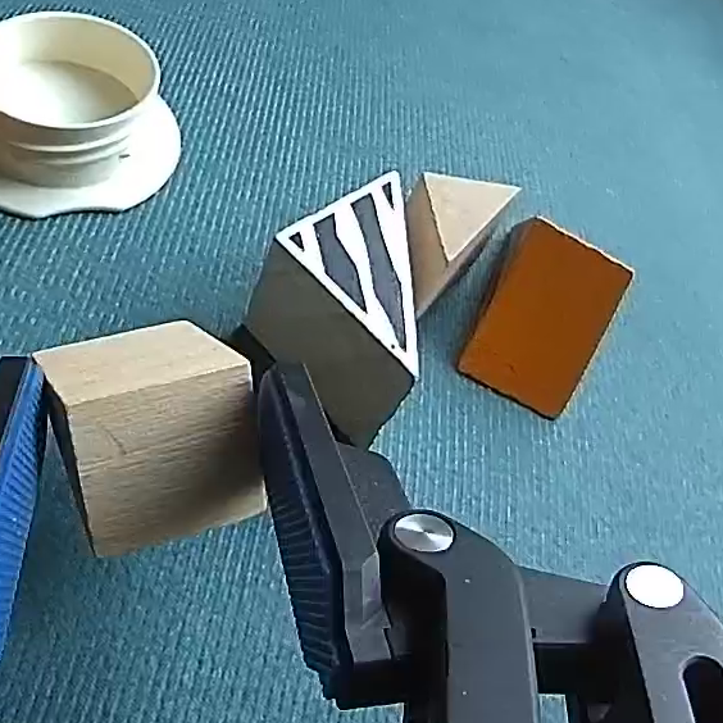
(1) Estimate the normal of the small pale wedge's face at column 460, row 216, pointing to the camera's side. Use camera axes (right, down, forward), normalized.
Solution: (0.33, -0.51, -0.79)
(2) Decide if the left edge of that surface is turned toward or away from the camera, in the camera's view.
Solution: Toward
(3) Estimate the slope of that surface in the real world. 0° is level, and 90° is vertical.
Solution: 2°
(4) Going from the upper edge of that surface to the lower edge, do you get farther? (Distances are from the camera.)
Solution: No
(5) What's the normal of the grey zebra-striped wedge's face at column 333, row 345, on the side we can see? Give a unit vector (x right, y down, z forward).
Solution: (-0.65, 0.44, -0.62)
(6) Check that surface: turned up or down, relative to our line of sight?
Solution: Down
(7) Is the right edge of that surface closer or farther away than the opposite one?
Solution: Closer
